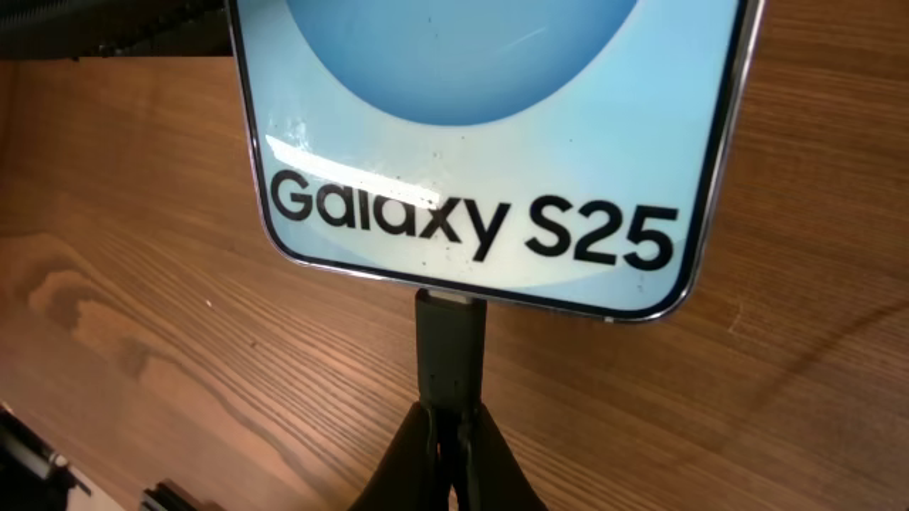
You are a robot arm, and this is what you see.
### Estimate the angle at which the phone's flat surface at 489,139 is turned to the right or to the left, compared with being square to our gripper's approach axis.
Left by 15 degrees

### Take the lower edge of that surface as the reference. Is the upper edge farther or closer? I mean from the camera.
Closer

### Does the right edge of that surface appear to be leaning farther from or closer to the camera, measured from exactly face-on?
Closer

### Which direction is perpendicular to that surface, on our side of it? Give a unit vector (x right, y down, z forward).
[-0.26, 0.37, -0.89]

